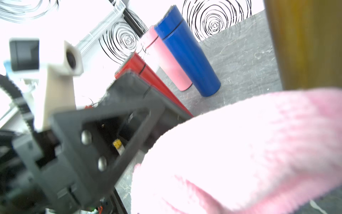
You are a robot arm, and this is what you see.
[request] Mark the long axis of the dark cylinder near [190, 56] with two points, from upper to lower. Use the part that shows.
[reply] [163, 15] and [213, 93]
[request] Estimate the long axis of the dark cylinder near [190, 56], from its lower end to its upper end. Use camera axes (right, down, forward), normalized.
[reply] [-0.62, -0.59, -0.52]
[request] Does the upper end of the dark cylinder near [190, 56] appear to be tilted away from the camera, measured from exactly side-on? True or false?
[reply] False
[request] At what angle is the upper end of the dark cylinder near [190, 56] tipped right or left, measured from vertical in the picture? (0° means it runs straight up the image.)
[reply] 33° left
